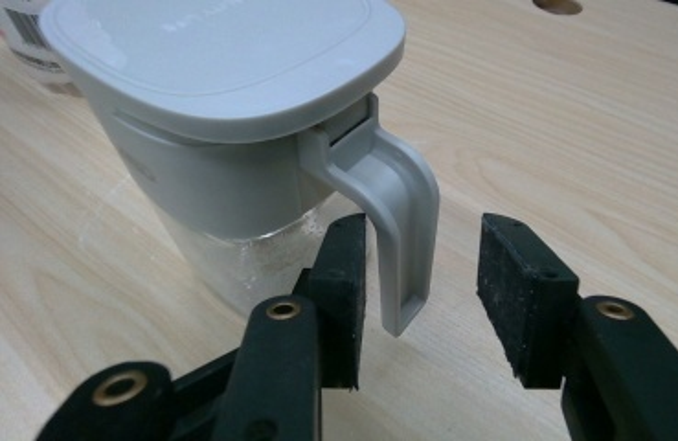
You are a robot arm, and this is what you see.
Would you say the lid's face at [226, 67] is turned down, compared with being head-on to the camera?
nope
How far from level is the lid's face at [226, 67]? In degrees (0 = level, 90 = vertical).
2°
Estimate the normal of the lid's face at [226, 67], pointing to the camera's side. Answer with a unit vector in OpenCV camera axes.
x=-0.02, y=-0.60, z=-0.80
